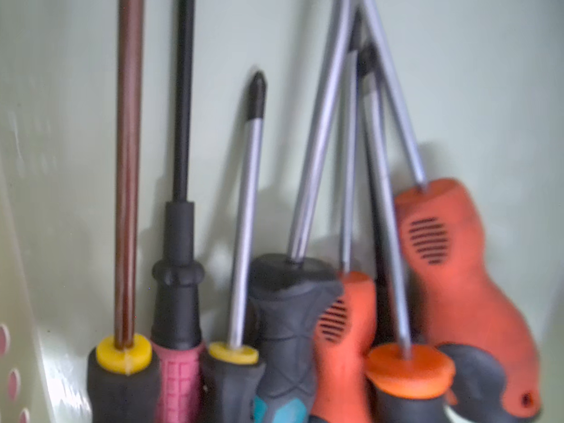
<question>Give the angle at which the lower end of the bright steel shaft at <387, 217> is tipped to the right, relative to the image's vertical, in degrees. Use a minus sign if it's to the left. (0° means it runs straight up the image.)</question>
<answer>8</answer>
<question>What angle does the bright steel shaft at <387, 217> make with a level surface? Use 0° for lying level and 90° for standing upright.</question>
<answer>12 degrees.</answer>
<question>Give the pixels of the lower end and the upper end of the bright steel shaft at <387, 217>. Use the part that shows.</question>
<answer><407, 359> and <365, 72></answer>
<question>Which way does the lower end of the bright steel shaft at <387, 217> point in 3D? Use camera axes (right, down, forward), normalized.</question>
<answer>x=0.21, y=0.97, z=0.06</answer>
